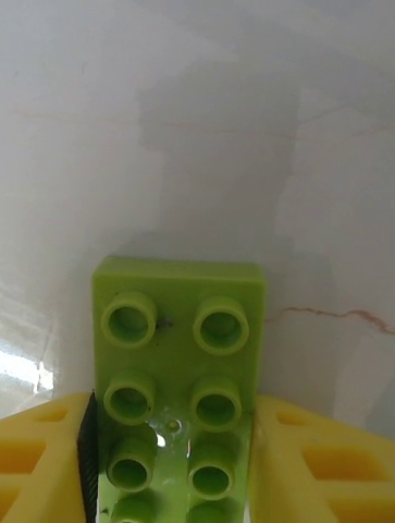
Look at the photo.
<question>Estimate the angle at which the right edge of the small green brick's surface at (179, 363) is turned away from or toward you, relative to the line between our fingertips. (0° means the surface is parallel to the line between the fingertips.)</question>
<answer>3 degrees toward.</answer>
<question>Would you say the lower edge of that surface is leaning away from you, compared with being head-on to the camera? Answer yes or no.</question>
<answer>Yes.</answer>
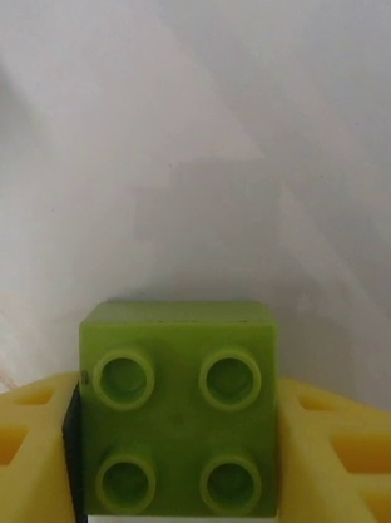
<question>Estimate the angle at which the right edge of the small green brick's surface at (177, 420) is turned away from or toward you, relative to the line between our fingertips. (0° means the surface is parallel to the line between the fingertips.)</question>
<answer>3 degrees toward.</answer>
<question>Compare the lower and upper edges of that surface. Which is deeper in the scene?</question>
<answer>Lower.</answer>
